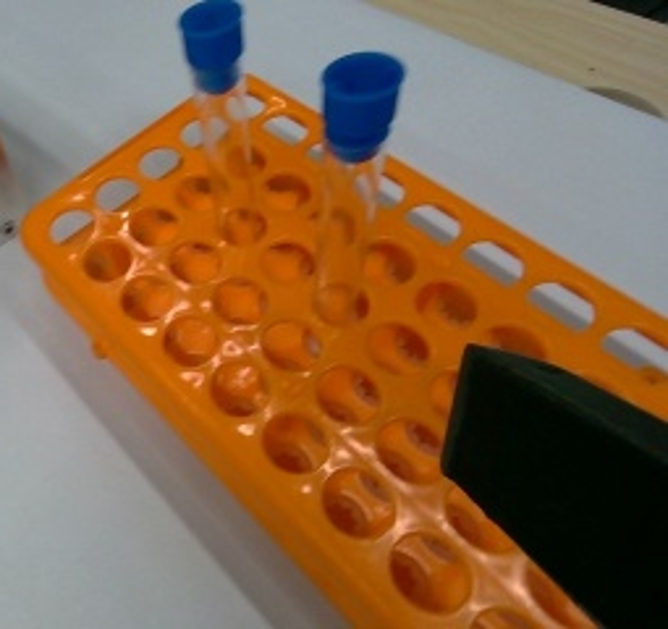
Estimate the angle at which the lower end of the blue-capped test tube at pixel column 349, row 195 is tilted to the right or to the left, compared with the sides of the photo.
To the left by 7 deg.

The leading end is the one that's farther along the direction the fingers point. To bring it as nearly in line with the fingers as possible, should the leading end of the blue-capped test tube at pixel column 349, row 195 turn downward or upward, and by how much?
Turn it upward by 45 deg.

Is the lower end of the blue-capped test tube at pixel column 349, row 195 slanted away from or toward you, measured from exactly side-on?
Away from me.

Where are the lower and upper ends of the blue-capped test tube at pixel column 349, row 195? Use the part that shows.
column 332, row 323 and column 367, row 53

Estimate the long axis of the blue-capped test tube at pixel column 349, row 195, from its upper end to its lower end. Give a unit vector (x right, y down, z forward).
[-0.06, 0.43, 0.90]

